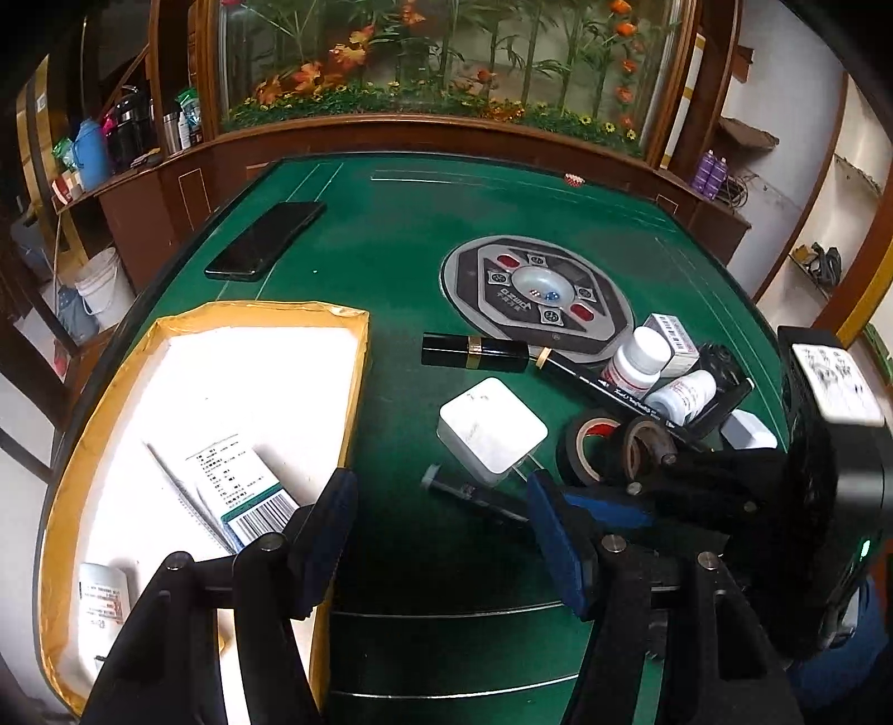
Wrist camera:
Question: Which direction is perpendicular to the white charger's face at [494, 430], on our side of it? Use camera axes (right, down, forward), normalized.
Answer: (0.05, -0.59, -0.80)

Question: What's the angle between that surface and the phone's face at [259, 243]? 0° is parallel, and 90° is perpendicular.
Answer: 6°

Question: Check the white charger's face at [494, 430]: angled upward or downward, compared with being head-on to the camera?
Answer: up

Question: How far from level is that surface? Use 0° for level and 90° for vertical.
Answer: 5°

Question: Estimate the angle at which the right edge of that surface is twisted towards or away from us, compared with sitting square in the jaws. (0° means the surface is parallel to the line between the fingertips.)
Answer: away by 1°

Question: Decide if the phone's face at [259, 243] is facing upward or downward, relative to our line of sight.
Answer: up

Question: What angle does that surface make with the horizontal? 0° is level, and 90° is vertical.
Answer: 1°

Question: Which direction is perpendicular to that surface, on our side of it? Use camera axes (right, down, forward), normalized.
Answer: (0.13, -0.64, -0.76)

